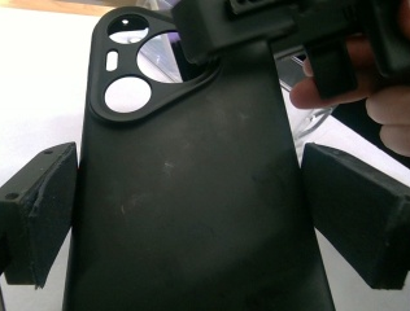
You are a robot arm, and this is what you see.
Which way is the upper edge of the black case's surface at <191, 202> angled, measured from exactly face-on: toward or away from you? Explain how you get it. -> Normal (right, down, forward): [0.09, -0.31, -0.95]
Result: away from me
